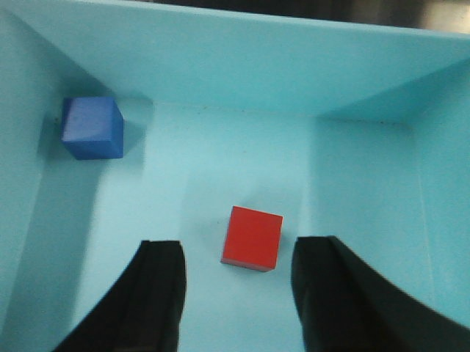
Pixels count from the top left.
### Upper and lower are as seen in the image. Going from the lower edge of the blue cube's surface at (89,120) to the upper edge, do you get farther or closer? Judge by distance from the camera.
Farther

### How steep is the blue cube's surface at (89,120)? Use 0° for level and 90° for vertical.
2 degrees

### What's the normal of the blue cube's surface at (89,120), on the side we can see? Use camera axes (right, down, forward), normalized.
[0.05, -0.33, -0.94]

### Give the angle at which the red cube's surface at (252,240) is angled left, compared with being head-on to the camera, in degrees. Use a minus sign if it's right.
-8

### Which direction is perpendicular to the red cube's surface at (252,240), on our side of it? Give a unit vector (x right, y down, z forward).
[0.09, -0.29, -0.95]

